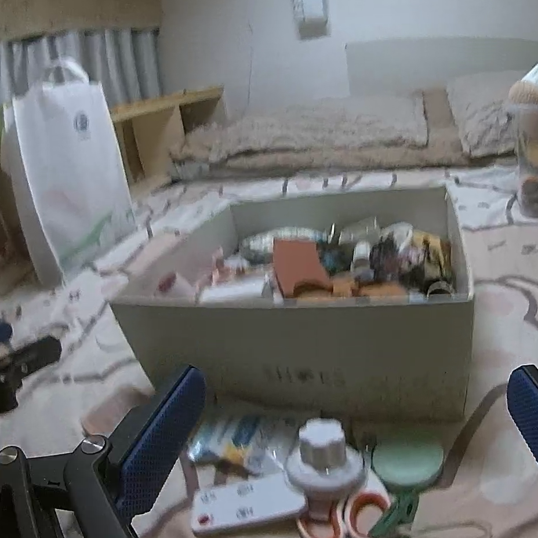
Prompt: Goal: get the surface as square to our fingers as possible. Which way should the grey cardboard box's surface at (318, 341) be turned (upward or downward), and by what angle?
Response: turn it upward by 13 degrees

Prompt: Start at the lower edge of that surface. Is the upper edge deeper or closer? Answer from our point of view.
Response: closer

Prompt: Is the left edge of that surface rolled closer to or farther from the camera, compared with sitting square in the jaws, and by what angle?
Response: farther from the camera by 9 degrees

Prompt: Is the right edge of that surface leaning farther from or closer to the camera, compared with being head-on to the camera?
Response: closer to the camera

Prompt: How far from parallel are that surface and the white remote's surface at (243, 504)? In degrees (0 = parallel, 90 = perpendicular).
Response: 85 degrees

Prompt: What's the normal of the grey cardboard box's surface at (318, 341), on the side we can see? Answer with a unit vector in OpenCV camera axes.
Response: x=-0.37, y=0.46, z=-0.81

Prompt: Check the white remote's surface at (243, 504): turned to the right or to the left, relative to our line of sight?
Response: to the left

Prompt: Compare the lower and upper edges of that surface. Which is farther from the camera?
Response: the upper edge

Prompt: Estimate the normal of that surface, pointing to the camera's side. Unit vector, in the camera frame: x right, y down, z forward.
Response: x=-0.35, y=-0.90, z=-0.24

